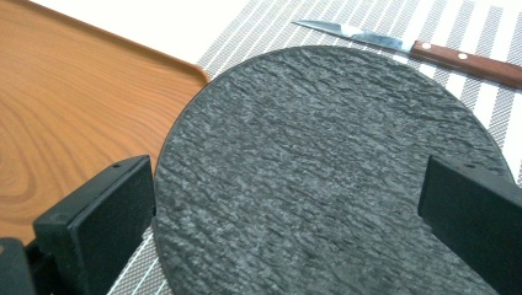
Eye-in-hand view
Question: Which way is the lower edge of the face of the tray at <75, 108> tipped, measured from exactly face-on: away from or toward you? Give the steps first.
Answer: Normal (right, down, forward): (-0.07, -0.45, -0.89)
Result: toward

